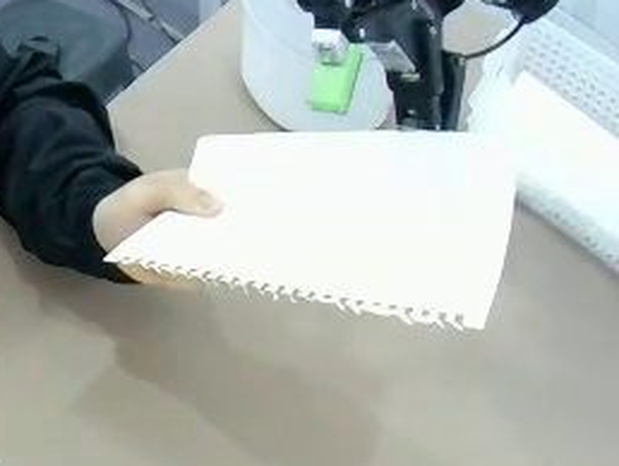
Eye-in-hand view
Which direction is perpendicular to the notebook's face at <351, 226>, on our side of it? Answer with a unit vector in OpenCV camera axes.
[-0.30, -0.73, -0.62]
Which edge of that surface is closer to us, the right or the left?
right
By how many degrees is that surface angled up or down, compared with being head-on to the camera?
up by 50°
